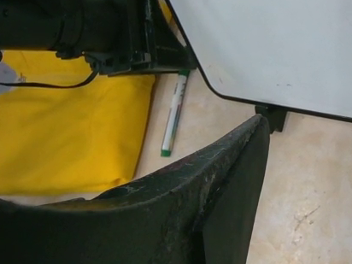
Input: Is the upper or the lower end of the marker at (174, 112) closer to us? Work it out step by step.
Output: Ends: upper (184, 69); lower (164, 156)
Axis, lower to upper (right, down, forward): x=0.17, y=-0.96, z=0.23
Result: The lower end.
